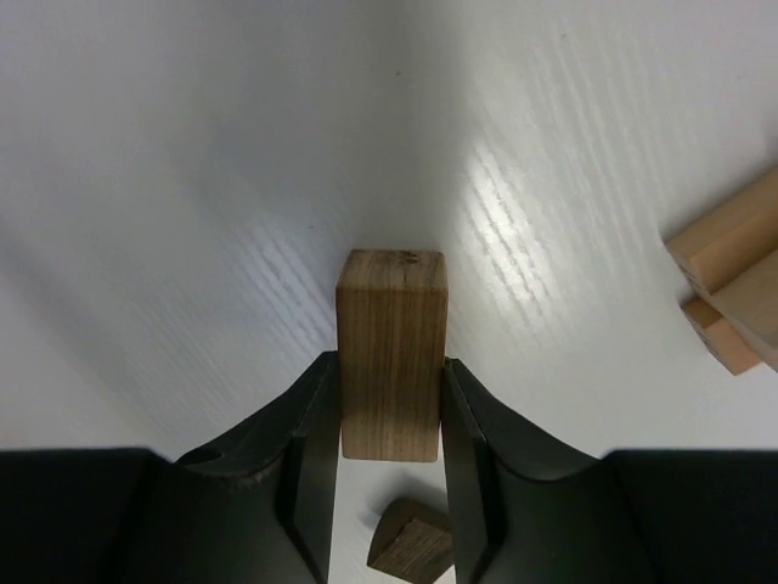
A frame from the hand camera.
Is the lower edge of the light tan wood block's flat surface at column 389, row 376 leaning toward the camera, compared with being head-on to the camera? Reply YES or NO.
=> NO
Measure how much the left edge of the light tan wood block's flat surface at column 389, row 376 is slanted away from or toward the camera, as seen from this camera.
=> 4° away
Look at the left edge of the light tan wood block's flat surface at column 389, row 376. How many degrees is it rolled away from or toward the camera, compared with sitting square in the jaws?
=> 3° away
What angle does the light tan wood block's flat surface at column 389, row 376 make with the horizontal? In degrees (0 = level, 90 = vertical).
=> 4°
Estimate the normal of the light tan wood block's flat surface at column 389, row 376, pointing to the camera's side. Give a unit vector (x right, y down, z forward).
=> (-0.06, 0.39, -0.92)
